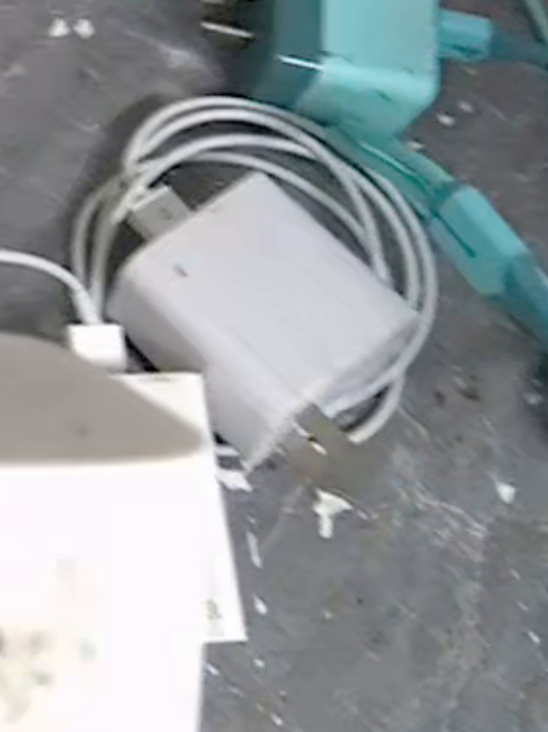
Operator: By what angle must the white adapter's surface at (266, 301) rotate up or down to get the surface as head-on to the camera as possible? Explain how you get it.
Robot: Normal (right, down, forward): x=0.30, y=-0.49, z=-0.82
Result: turn it 33 degrees down
